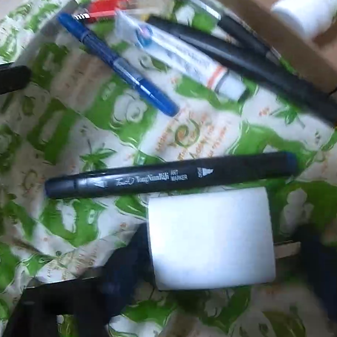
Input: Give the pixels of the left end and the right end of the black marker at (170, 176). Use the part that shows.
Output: (44, 188) and (297, 163)
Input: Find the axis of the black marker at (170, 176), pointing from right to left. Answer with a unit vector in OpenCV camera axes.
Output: (-0.97, 0.10, 0.21)
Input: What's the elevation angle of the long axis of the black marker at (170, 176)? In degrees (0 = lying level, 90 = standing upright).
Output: 3 deg
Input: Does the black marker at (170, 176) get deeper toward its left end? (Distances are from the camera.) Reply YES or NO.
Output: YES
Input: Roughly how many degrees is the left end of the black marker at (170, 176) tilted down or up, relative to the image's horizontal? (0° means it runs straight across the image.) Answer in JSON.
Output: {"direction": "down", "degrees": 6}
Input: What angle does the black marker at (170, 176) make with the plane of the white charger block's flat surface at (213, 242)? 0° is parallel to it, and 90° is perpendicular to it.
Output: 1 deg
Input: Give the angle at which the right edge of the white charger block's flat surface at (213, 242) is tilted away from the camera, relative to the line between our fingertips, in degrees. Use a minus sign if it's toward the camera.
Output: 0
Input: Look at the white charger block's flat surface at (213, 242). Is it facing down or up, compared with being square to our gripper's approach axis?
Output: Up
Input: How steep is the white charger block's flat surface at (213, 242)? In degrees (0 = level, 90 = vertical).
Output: 6 deg
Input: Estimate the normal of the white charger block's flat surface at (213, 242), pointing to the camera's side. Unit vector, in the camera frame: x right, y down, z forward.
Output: (-0.24, -0.22, -0.95)
